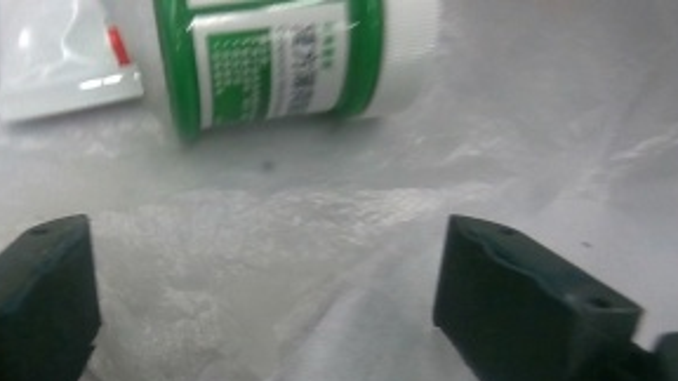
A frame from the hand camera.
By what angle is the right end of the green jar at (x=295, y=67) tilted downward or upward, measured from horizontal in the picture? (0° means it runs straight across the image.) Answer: 1 degree up
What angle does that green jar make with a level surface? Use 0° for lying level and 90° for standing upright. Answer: 3 degrees
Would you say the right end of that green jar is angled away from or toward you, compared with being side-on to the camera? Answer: away
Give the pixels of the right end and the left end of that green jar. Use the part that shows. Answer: (x=434, y=64) and (x=162, y=70)
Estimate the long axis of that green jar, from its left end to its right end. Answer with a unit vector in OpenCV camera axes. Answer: [0.94, -0.05, 0.35]
